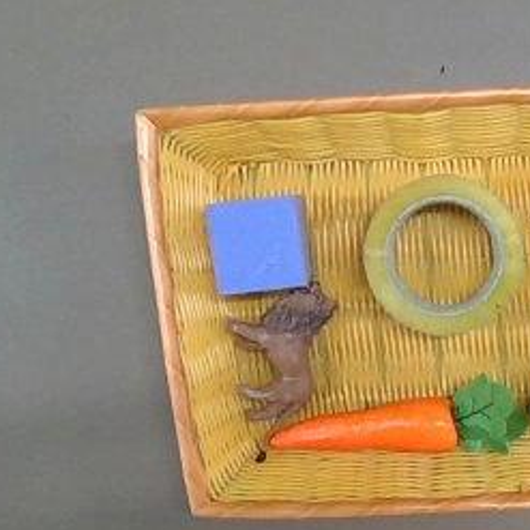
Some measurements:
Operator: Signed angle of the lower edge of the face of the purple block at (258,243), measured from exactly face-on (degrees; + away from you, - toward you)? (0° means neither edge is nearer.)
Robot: 1
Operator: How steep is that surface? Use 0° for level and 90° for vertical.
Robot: 3°
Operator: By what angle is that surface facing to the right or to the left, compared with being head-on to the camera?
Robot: 10° left
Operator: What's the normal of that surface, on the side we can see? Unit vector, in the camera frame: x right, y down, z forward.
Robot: x=-0.17, y=0.05, z=-0.98
